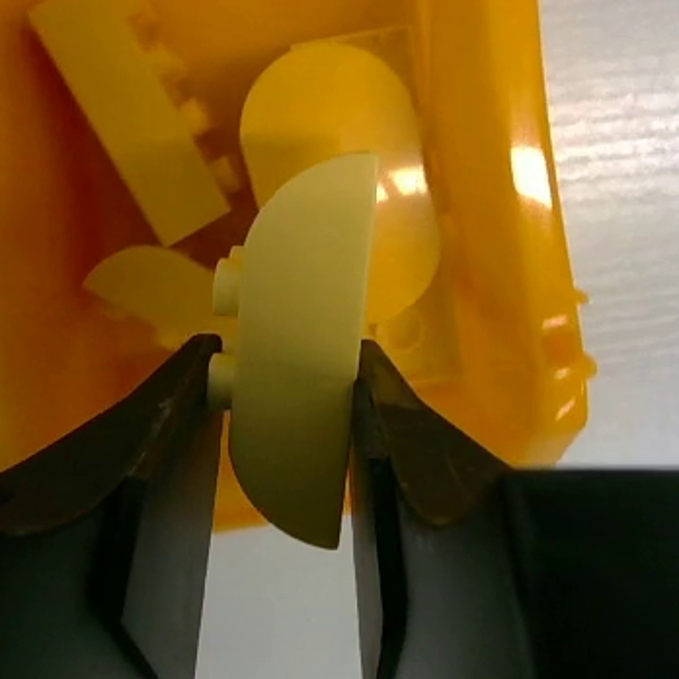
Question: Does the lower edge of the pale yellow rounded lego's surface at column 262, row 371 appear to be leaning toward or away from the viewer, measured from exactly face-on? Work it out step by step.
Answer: Normal (right, down, forward): x=-0.05, y=0.15, z=-0.99
Result: away from the viewer

